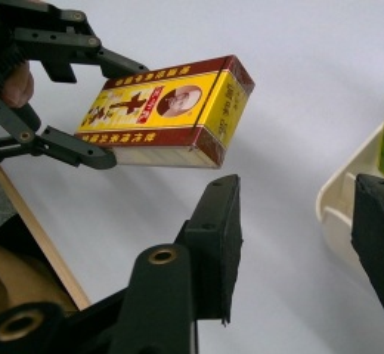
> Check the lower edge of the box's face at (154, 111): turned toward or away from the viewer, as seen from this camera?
toward
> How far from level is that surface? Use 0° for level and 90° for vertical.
19 degrees
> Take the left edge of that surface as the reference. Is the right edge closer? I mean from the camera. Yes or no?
yes
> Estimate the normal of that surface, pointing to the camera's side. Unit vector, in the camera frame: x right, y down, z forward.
x=-0.61, y=-0.46, z=-0.64
